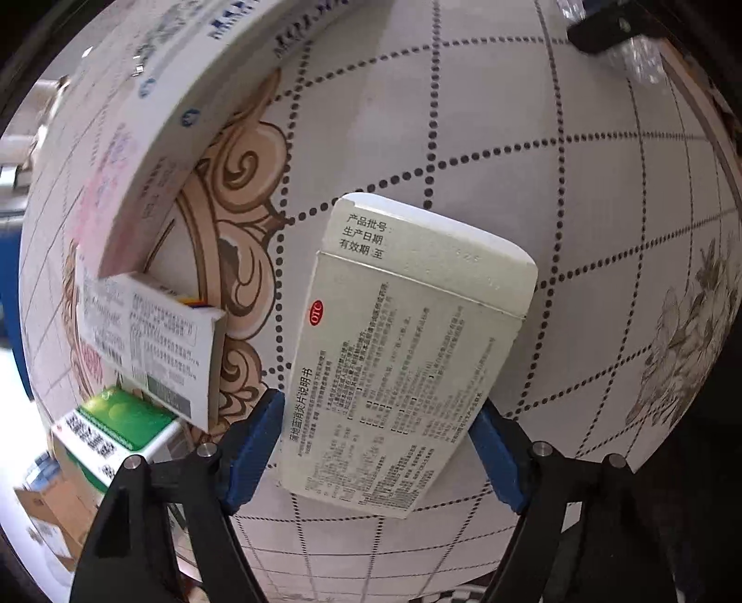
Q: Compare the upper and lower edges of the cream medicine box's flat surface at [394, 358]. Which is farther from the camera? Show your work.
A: Normal (right, down, forward): (-0.08, 0.25, -0.96)
Result: lower
